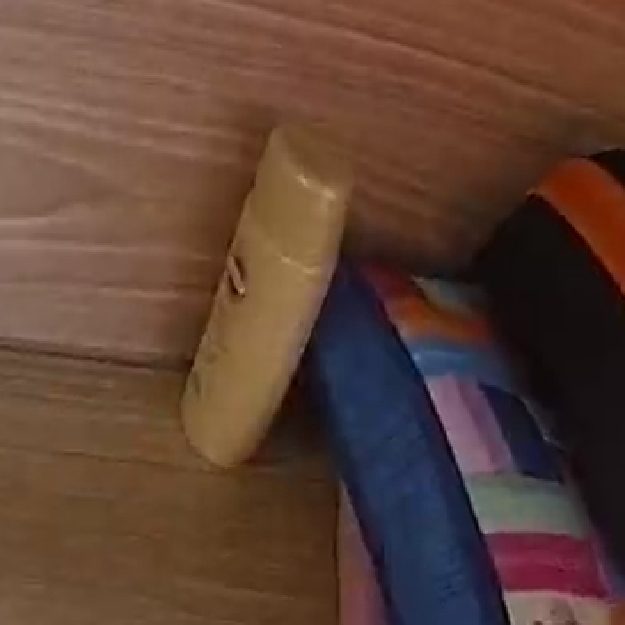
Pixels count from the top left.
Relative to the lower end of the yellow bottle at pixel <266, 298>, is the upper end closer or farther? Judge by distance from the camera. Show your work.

Ends: upper <317, 134>; lower <205, 459>
Axis, lower to upper (right, down, forward): (0.34, -0.82, -0.46)
Result: closer

